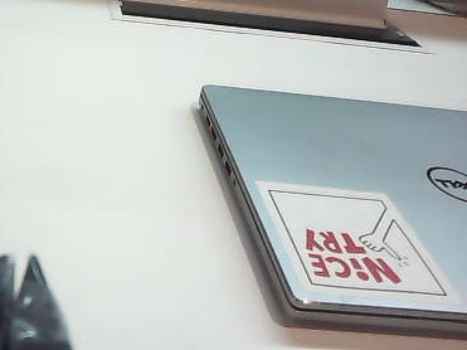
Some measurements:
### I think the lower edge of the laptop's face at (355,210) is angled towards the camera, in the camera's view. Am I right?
Yes

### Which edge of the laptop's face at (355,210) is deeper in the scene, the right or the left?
Right

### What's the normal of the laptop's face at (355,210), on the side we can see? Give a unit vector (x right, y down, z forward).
(0.26, -0.79, -0.56)

